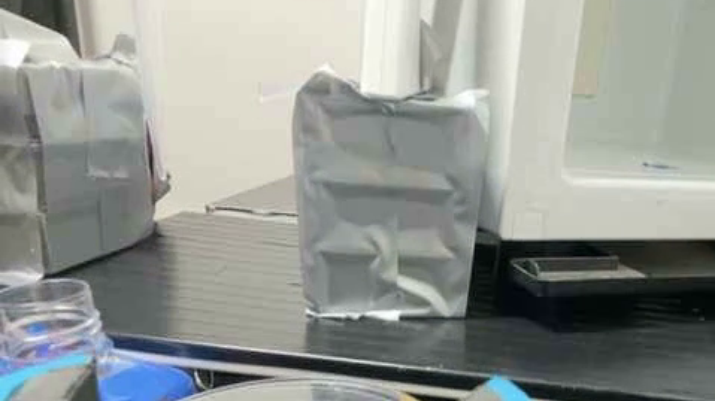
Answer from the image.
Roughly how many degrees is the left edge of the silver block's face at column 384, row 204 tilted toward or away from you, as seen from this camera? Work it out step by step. Normal (right, down, forward): x=-0.05, y=0.17, z=-0.98
Result: 1° away
